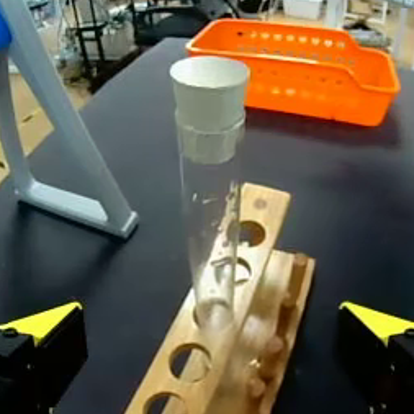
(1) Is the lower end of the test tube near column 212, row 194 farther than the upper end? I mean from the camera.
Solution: Yes.
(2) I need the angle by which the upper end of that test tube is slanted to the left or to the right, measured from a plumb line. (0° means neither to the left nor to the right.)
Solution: Right by 3°.
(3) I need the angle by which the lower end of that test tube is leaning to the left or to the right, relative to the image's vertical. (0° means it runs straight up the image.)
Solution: Right by 1°.
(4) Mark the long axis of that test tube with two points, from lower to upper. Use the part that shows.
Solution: column 214, row 331 and column 209, row 57
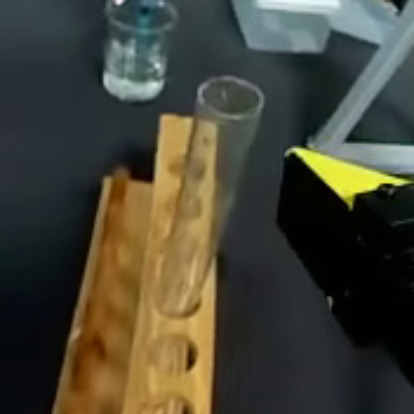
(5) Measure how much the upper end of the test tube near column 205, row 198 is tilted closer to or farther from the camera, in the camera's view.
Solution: Closer by 52°.
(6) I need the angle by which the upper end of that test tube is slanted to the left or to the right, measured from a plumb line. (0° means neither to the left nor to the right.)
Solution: Left by 2°.
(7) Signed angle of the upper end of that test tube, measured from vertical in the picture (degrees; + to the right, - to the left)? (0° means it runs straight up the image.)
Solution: 16
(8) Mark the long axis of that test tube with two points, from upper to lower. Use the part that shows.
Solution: column 237, row 78 and column 167, row 315
